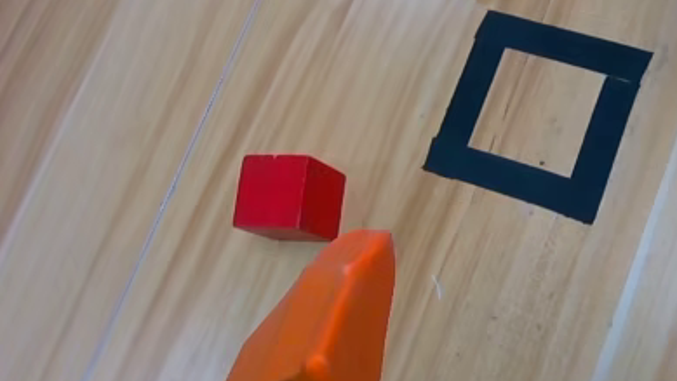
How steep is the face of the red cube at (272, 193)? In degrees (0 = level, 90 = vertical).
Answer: 1 degree.
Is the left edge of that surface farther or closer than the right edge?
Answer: Farther.
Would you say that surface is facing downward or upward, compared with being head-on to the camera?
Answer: Up.
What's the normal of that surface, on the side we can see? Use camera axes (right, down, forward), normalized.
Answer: x=-0.49, y=-0.24, z=-0.83
